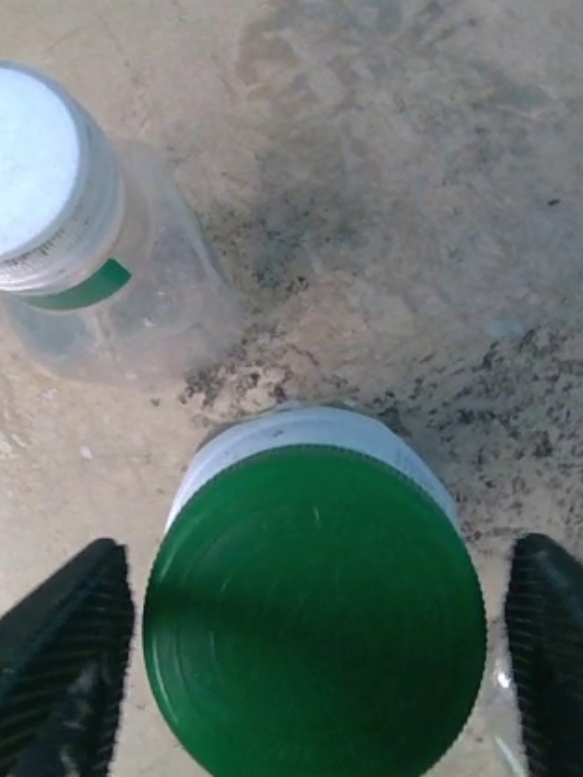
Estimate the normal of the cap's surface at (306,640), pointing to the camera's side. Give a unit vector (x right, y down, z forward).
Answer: [-0.17, 0.06, -0.98]
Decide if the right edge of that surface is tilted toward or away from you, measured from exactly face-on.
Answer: Toward me.
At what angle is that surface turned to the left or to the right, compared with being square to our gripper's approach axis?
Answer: To the left by 8 deg.
